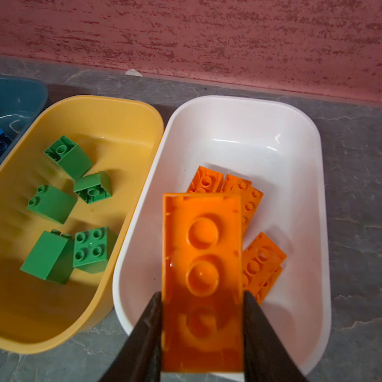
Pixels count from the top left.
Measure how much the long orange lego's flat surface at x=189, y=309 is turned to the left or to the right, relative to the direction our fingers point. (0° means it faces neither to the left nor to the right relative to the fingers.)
Left by 1 deg
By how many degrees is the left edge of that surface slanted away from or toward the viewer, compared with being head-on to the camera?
Away by 3 deg
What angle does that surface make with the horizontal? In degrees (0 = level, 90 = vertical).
19 deg
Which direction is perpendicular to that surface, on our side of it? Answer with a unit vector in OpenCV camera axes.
x=-0.04, y=-0.17, z=-0.99
